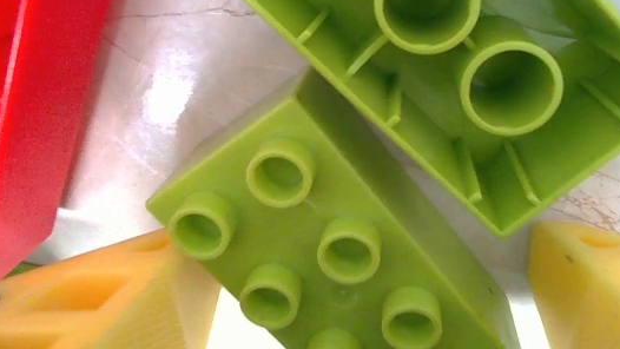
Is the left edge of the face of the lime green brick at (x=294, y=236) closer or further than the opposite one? Further
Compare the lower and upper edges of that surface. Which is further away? Lower
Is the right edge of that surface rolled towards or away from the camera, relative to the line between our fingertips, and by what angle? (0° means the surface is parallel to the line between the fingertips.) 4 degrees towards
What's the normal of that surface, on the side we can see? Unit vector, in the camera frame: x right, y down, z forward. (-0.19, 0.49, -0.85)
